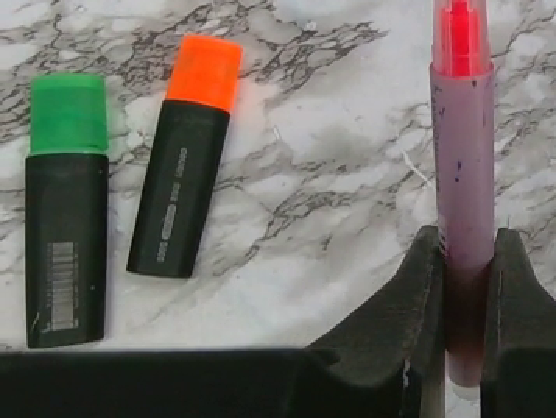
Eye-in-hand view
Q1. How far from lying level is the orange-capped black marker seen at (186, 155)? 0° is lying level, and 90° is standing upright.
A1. 3 deg

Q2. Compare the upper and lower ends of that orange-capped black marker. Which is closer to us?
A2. The lower end

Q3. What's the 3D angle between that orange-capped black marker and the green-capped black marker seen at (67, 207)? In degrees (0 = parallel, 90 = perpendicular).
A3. 14 deg

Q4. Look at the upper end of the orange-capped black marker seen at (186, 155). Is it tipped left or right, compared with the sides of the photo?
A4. Right

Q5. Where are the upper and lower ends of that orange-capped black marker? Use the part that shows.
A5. (216, 38) and (155, 276)

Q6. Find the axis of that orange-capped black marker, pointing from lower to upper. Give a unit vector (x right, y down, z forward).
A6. (0.18, -0.97, 0.16)

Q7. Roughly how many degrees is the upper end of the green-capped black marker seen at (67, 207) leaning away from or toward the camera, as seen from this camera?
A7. Away from the camera by 11 deg

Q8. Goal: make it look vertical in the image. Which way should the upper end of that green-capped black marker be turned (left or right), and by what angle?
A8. Turn it left by 1 deg

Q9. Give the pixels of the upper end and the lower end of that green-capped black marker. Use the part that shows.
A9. (69, 73) and (65, 345)

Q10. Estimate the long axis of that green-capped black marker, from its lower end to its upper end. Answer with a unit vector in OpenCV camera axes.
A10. (-0.06, -0.98, 0.17)

